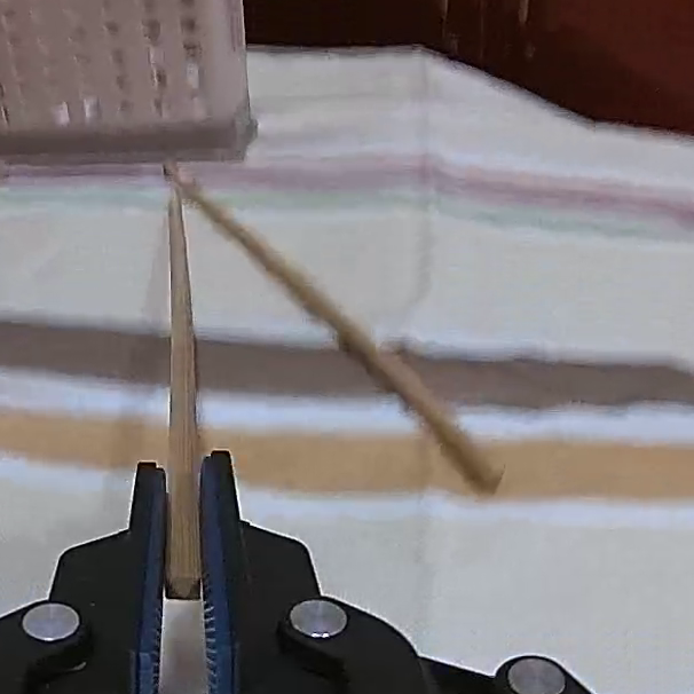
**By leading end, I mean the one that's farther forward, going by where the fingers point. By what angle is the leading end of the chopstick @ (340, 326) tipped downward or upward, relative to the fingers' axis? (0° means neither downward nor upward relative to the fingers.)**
17 degrees upward

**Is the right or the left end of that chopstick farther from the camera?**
the left end

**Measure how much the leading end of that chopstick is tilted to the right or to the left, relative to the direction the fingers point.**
23 degrees to the left

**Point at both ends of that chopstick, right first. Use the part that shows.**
(503, 483) and (171, 173)

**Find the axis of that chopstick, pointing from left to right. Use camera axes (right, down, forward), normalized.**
[0.55, 0.53, -0.65]

